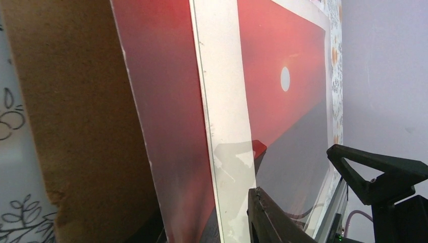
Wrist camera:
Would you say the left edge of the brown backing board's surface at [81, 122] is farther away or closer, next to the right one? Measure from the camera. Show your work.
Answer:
Normal (right, down, forward): (0.80, 0.01, -0.60)
Result: Closer
